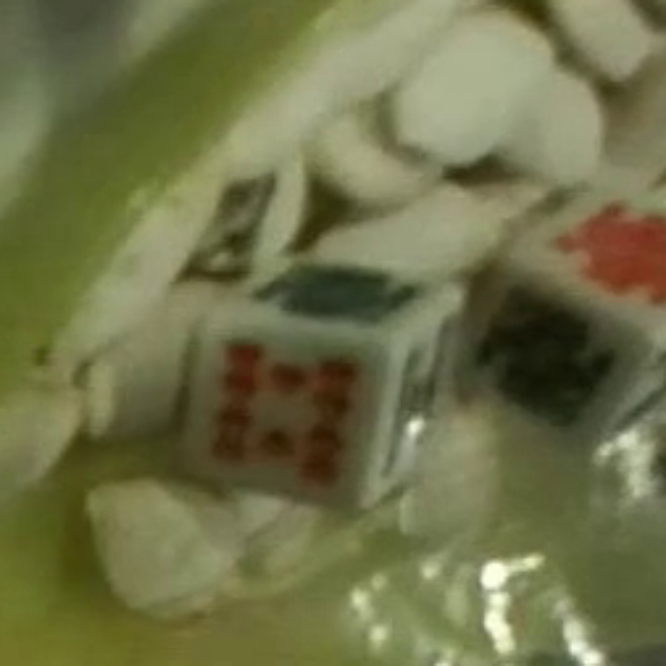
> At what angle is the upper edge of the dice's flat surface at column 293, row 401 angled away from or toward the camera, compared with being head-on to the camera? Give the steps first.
Normal (right, down, forward): [-0.03, 0.42, -0.91]
Result: toward the camera by 27°
